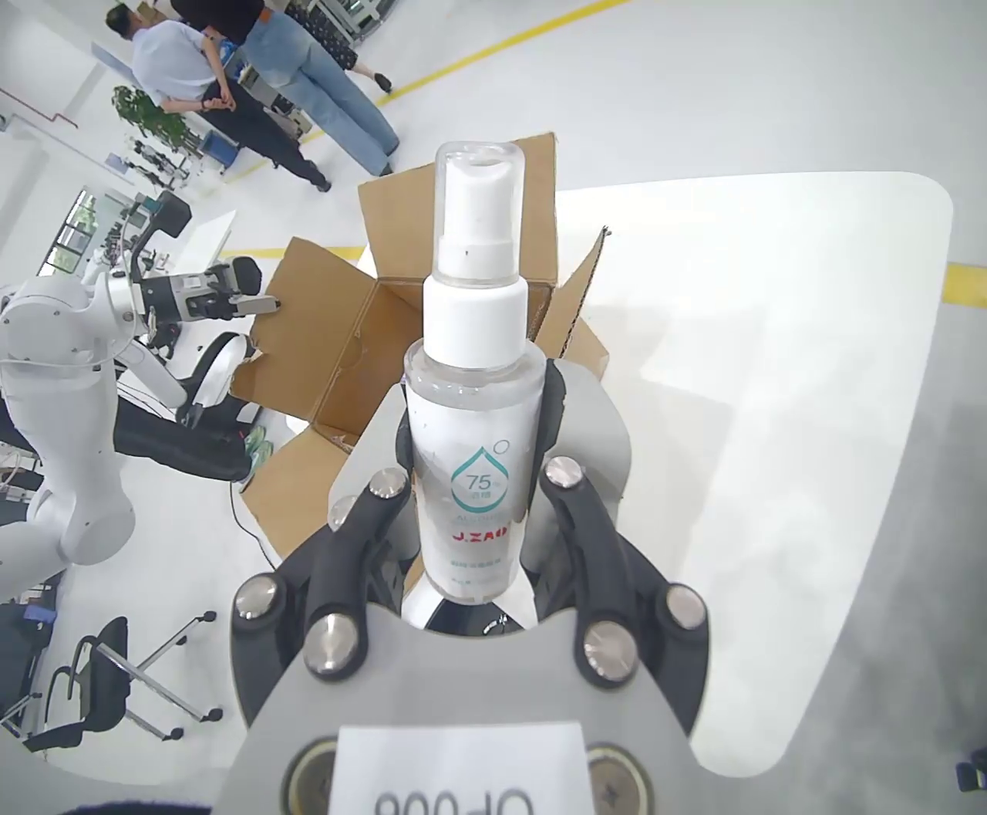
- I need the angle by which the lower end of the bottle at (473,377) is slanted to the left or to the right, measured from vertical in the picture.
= 1 degree to the left
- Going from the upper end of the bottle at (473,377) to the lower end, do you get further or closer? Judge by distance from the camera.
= further
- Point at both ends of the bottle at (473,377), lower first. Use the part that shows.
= (468,603) and (477,142)
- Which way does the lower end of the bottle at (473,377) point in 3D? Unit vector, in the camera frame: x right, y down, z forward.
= (-0.04, 0.93, 0.38)
